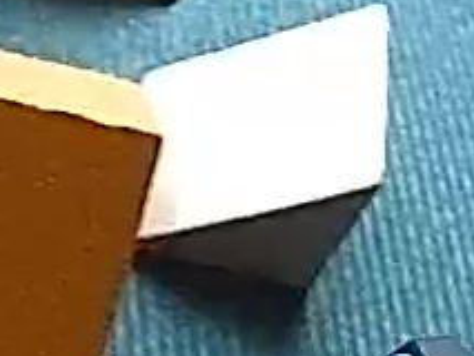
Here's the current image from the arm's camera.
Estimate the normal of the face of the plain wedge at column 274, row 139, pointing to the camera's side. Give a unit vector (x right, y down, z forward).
x=-0.45, y=-0.51, z=-0.74
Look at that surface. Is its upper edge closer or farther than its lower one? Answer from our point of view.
farther
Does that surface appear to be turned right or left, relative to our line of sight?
left
